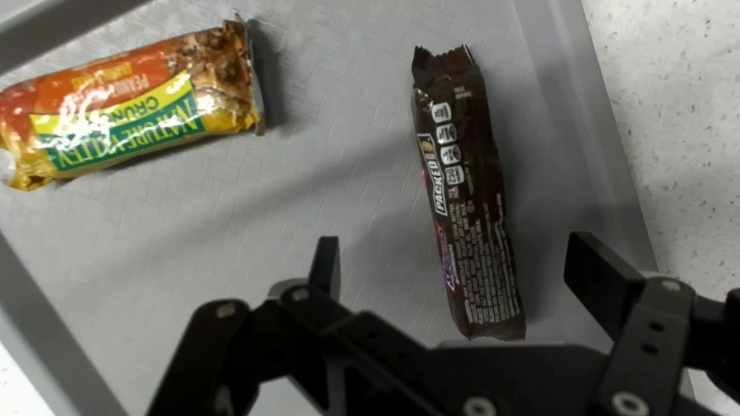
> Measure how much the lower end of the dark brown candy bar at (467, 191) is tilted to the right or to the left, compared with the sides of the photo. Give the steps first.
Ends: lower (488, 341); upper (445, 40)
Result: Right by 8 degrees.
